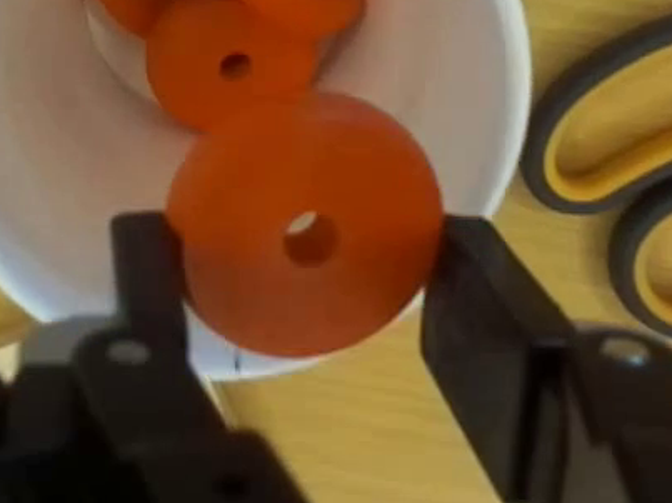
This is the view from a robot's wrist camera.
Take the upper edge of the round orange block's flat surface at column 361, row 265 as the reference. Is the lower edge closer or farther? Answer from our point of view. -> Farther
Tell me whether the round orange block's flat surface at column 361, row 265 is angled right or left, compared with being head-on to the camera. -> Right
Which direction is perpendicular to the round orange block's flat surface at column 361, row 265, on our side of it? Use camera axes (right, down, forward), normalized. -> x=0.23, y=0.36, z=-0.91
